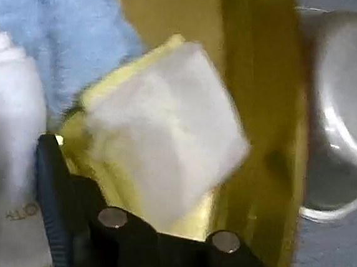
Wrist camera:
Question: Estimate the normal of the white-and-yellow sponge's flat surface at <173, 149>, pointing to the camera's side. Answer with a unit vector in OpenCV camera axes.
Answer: [0.52, 0.08, -0.85]

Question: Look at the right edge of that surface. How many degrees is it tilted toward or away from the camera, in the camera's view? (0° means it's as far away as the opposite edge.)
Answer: 31 degrees away

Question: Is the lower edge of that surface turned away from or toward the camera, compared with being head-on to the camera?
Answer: away

